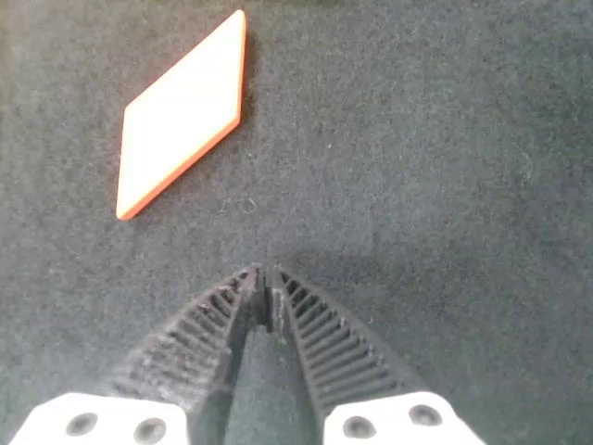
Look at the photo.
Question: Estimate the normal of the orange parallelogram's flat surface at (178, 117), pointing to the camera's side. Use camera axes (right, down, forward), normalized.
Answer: x=-0.02, y=-0.08, z=-1.00

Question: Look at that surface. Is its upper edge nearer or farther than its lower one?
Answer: Farther.

